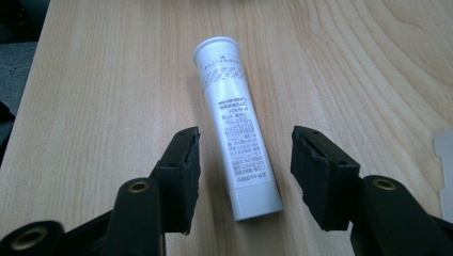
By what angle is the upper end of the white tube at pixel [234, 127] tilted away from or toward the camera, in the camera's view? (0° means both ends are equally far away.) 25 degrees away from the camera
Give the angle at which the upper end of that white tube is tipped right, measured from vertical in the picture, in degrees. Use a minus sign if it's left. -15
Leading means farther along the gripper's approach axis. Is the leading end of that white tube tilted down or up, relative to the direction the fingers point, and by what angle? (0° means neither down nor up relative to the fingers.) 50 degrees up
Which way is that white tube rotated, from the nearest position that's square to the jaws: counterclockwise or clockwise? counterclockwise
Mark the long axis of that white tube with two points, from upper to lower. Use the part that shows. [210, 38] and [258, 216]
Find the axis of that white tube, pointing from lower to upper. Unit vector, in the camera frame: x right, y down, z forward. x=-0.23, y=-0.90, z=0.36
